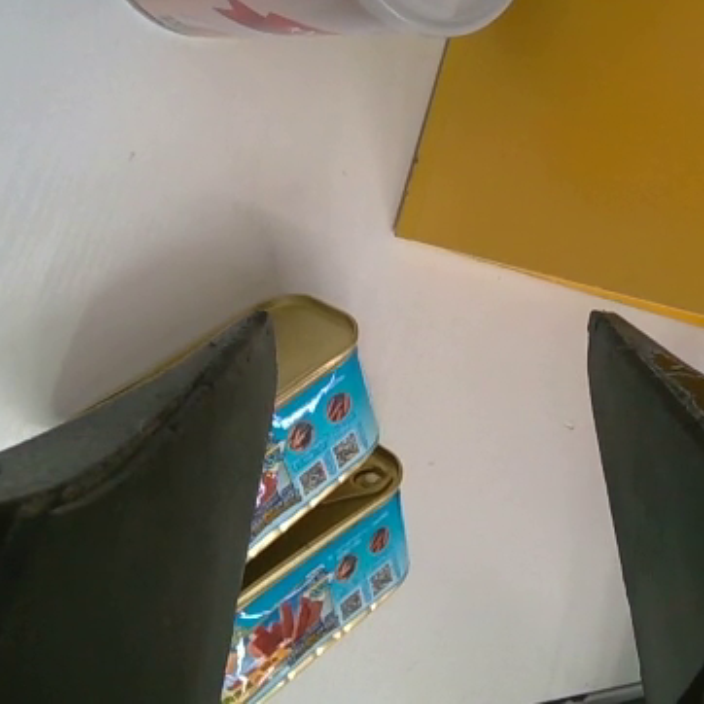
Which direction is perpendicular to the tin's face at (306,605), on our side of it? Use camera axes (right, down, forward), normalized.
x=0.63, y=0.30, z=-0.72
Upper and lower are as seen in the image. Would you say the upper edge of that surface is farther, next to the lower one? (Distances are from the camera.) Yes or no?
no
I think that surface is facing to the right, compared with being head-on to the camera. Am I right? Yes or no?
yes
